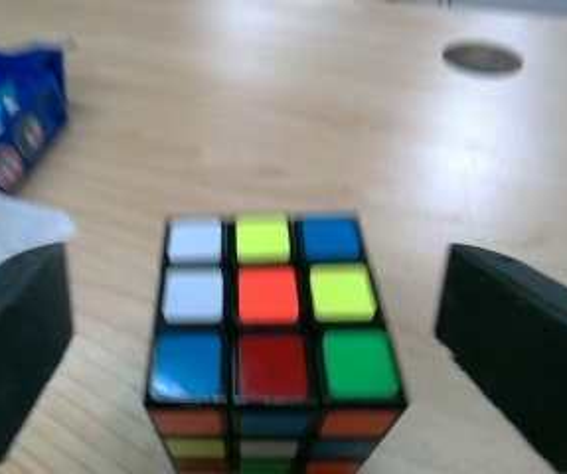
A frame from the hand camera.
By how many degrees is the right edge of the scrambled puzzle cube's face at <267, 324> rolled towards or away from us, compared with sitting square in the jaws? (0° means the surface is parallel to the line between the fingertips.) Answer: 4° towards
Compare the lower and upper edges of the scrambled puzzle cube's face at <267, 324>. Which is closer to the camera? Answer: lower
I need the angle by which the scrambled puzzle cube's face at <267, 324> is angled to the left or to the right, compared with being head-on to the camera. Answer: 2° right
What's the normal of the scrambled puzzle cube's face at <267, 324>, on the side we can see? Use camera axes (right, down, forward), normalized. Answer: [0.05, -0.67, -0.74]
